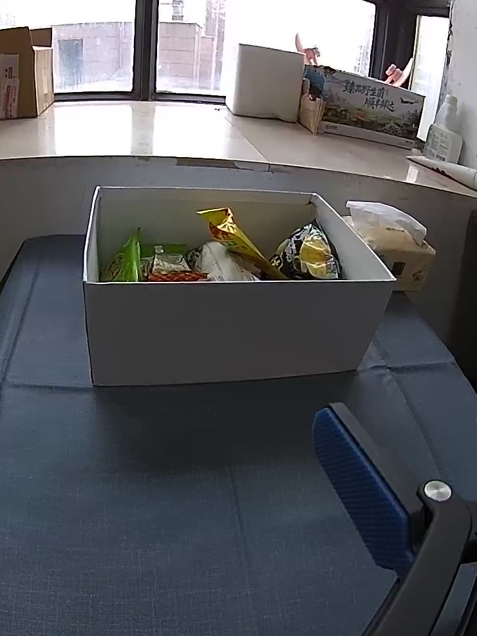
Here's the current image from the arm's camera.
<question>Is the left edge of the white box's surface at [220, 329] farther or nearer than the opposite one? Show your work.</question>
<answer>Normal (right, down, forward): (0.24, 0.64, -0.73)
Result: nearer</answer>
